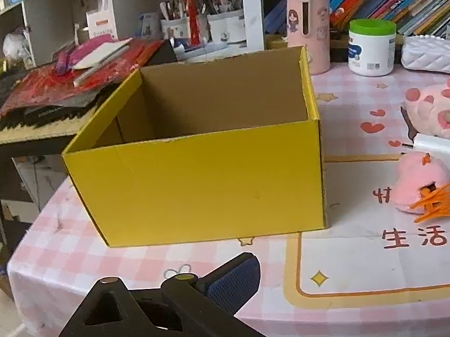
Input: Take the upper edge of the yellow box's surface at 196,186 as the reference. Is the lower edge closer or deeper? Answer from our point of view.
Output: deeper
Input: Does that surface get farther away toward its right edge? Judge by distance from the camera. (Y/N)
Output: N
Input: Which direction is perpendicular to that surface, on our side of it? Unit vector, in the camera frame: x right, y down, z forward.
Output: (-0.11, 0.59, -0.80)
